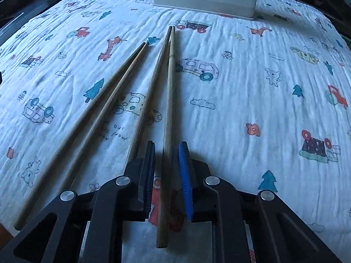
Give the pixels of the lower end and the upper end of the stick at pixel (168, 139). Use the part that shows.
(162, 248) and (172, 29)

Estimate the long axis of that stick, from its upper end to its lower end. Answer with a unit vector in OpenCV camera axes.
(-0.02, 0.88, -0.48)

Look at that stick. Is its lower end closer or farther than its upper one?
Closer

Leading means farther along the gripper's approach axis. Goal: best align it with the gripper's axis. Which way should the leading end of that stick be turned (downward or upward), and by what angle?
Turn it 37° down

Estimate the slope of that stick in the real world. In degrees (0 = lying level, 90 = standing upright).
1°

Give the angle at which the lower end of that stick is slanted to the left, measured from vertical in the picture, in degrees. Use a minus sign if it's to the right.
3

